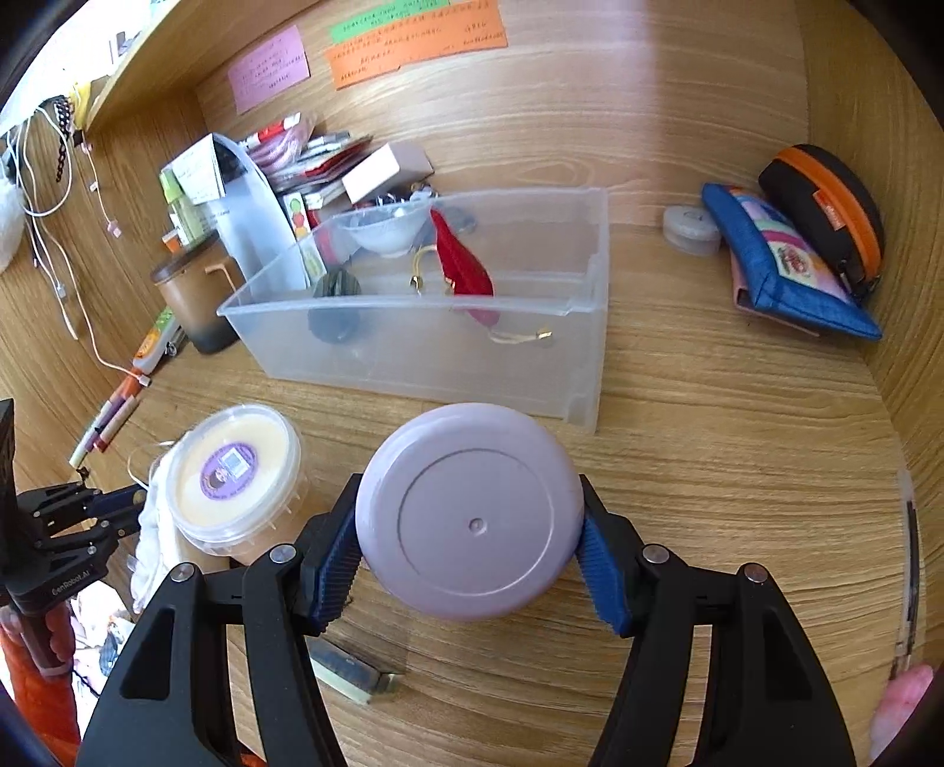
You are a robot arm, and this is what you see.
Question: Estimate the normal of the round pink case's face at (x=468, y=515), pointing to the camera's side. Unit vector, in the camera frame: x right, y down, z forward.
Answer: [0.11, -0.18, -0.98]

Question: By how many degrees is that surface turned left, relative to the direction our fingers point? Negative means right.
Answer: -6

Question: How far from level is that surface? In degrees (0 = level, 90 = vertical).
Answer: 38 degrees

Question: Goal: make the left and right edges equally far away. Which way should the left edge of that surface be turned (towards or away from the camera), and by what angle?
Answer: turn it 6 degrees away from the camera

